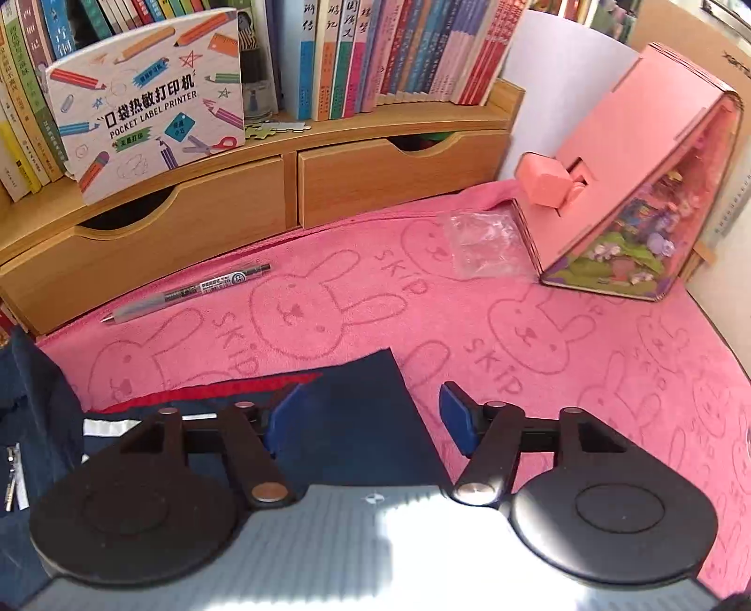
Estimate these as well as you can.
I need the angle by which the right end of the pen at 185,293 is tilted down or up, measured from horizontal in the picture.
up by 18 degrees
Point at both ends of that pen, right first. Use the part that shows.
270,268 and 101,322
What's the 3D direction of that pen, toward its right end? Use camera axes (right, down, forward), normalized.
(0.87, -0.29, 0.39)
